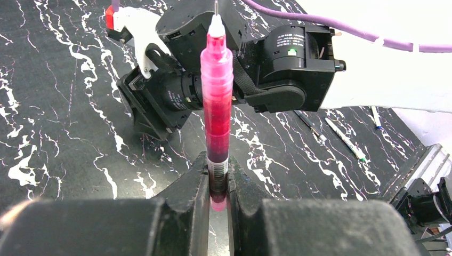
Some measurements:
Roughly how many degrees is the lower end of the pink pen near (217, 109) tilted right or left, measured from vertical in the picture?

0°.

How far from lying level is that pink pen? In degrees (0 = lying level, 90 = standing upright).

65°.

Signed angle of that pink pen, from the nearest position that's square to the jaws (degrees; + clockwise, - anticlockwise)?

0

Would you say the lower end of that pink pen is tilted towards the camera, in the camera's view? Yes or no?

No.

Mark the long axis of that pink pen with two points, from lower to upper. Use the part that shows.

(218, 210) and (216, 0)

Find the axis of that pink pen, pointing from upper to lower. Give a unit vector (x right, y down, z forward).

[-0.02, 0.70, 0.71]

